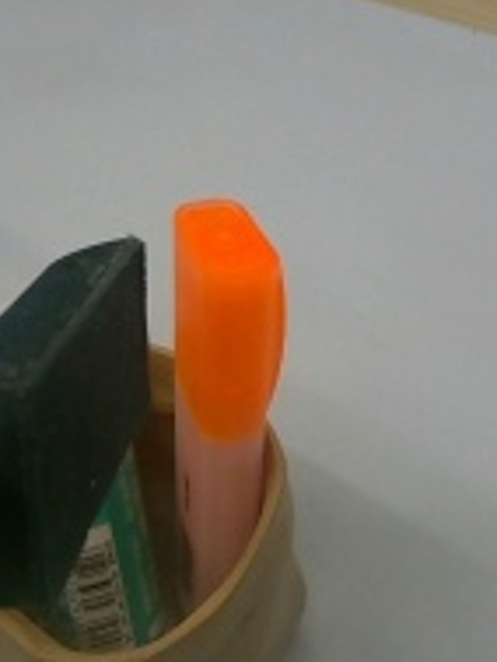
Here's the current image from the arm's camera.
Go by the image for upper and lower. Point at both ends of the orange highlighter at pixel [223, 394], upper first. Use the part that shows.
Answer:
[232, 201] and [213, 607]
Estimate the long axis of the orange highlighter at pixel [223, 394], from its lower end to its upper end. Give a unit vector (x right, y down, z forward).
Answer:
x=0.05, y=-0.78, z=-0.62
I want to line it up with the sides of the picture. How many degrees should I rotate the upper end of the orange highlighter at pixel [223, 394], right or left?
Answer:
Turn it left by 3 deg.
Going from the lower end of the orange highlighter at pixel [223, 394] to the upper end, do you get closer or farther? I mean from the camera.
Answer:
Closer.
